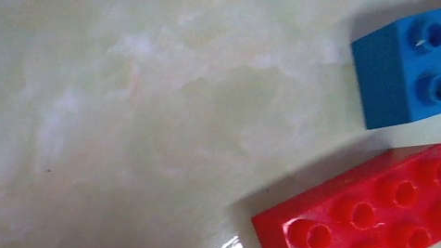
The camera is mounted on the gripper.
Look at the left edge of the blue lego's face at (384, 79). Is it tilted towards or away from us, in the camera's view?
away from us

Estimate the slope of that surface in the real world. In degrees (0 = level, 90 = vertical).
87°

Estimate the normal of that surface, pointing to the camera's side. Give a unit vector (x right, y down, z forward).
x=-0.87, y=0.21, z=-0.44

